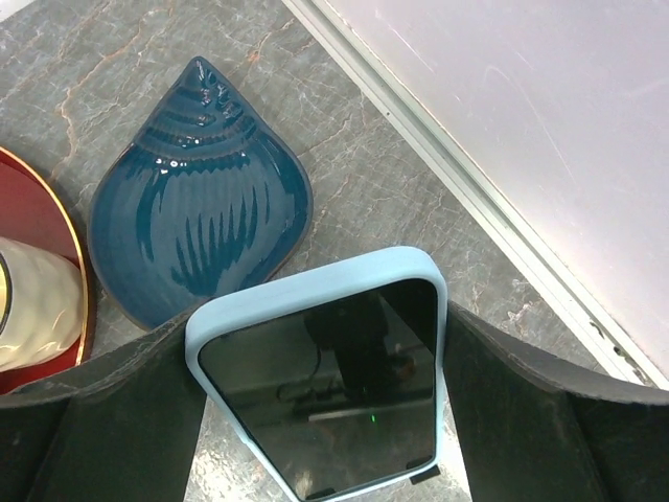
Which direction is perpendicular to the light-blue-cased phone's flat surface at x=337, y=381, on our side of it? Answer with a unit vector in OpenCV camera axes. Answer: (0.18, 0.62, -0.76)
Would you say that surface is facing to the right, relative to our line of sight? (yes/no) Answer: yes
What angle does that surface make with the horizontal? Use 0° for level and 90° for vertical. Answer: 50°
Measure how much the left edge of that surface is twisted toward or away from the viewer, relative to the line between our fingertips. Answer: toward by 10°
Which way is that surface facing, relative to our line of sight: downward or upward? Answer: down
